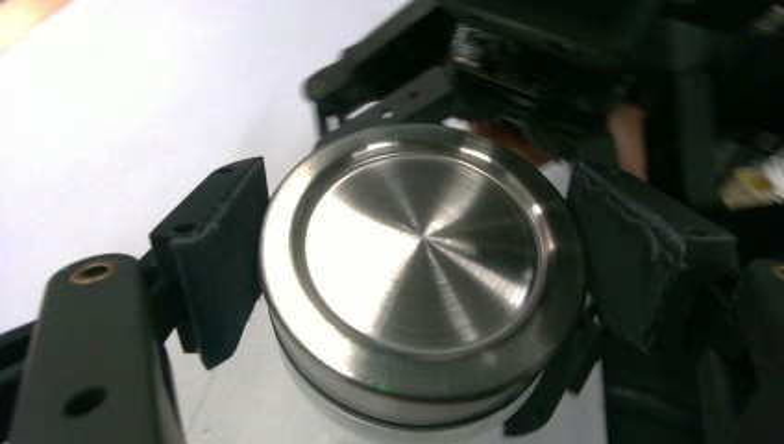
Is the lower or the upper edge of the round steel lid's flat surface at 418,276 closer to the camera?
lower
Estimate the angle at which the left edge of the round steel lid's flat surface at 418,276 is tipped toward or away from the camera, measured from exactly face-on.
toward by 7°
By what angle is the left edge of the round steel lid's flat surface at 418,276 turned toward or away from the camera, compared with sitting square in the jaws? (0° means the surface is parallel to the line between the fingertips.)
toward by 3°
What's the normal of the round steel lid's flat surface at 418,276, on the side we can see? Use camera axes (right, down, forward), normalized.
(0.06, -0.53, -0.85)
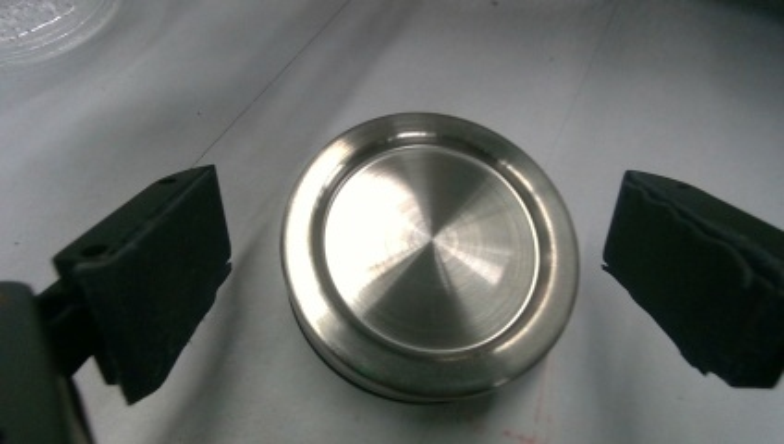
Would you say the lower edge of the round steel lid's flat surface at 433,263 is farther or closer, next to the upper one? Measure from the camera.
closer
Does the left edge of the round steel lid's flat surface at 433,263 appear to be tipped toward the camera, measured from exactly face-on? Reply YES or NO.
YES
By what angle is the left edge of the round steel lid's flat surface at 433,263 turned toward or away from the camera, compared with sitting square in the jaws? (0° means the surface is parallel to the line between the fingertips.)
toward by 6°
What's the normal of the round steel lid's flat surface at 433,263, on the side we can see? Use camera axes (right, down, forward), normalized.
(0.10, -0.37, -0.92)
